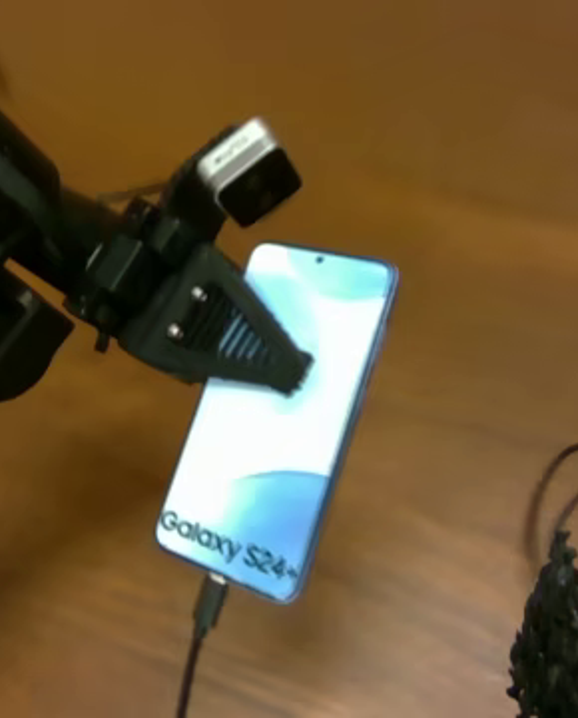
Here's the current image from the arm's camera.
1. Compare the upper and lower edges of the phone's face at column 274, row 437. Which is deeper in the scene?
the upper edge
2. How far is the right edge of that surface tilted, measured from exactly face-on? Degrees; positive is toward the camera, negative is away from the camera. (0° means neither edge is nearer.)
23
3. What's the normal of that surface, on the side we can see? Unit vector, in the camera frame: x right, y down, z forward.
x=-0.36, y=-0.26, z=-0.89
